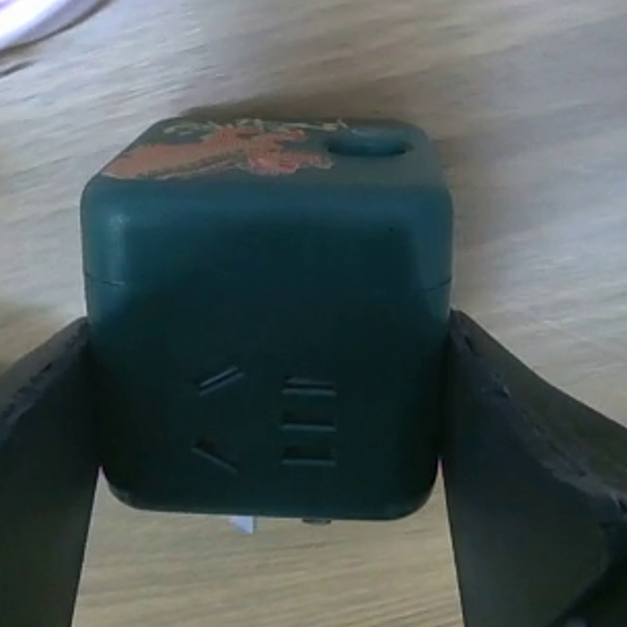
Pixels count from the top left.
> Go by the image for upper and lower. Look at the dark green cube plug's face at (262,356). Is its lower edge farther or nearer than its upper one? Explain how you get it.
Normal (right, down, forward): x=-0.06, y=0.39, z=-0.92
Result: farther
